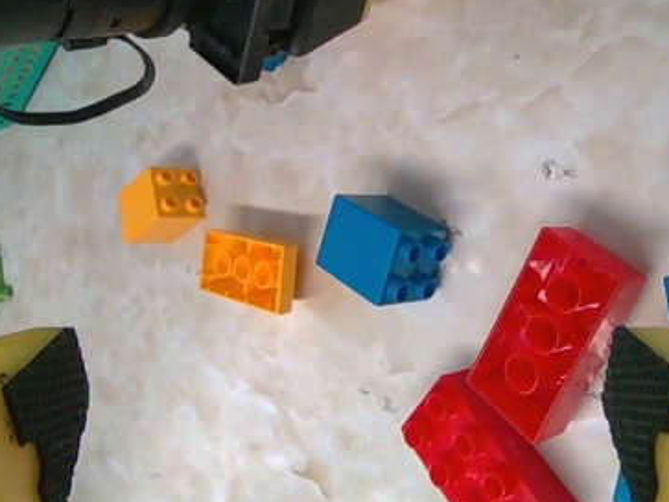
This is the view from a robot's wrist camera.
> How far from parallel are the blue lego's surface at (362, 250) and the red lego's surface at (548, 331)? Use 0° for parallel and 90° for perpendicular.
0 degrees
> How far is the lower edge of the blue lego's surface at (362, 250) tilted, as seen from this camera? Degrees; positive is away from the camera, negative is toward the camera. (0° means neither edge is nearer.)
3
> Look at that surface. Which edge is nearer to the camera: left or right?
the right edge
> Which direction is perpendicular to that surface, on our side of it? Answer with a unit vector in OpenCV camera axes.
x=-0.72, y=0.03, z=-0.70
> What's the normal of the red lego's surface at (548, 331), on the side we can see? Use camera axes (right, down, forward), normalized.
x=-0.72, y=0.03, z=-0.69
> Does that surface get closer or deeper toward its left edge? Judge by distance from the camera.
deeper
